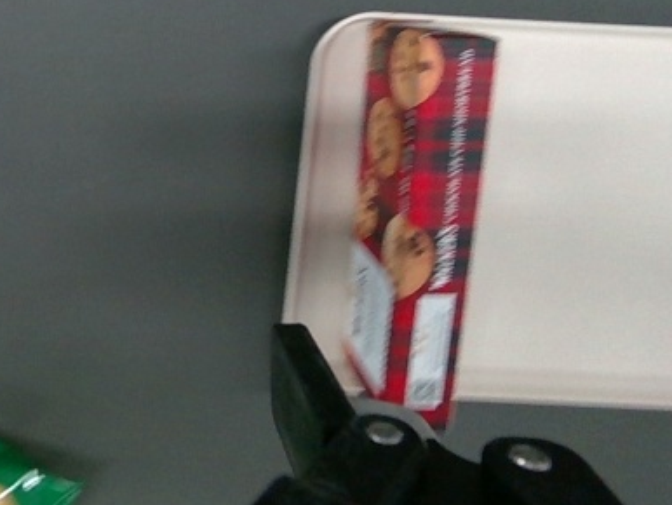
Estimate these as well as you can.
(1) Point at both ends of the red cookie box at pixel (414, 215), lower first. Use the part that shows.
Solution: (393, 416) and (433, 25)
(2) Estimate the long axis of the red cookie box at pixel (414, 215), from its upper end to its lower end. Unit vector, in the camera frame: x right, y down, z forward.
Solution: (-0.10, 0.94, 0.33)
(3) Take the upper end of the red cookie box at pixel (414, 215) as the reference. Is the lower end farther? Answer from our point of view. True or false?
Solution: true
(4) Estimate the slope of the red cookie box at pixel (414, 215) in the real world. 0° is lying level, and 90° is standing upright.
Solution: 3 degrees
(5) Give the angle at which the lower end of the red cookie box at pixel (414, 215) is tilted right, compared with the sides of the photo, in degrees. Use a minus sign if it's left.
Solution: -6
